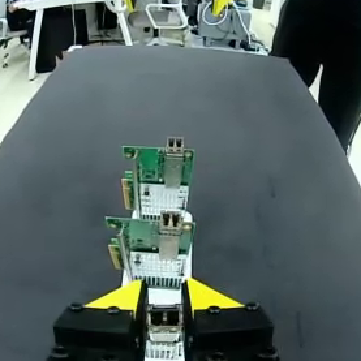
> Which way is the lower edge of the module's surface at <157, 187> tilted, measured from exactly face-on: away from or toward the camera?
away
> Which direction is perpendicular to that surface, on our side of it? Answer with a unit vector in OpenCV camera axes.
[-0.07, 0.68, -0.73]
